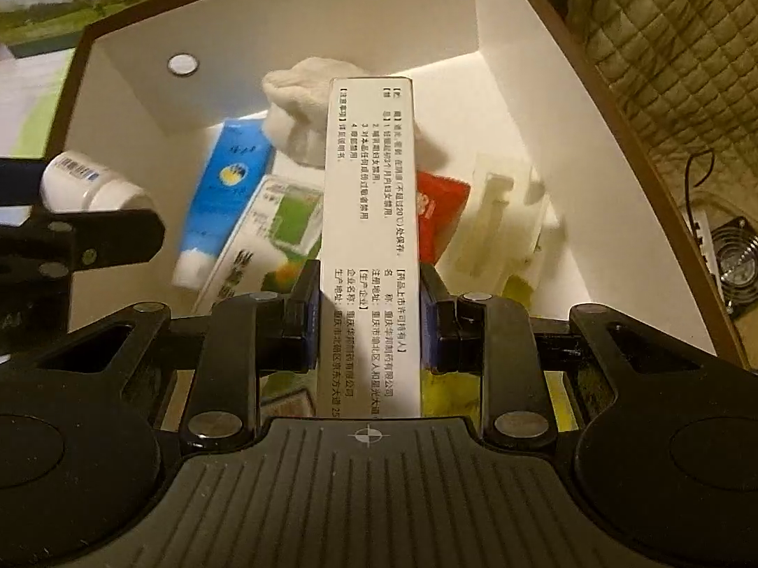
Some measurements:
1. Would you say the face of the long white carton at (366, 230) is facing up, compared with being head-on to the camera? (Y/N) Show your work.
Normal (right, down, forward): x=-0.04, y=-0.26, z=-0.96
Result: Y
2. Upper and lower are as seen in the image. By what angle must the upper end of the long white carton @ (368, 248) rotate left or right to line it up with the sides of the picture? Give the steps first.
Ends: upper (375, 76); lower (361, 418)
Result: Turn it 2° left.
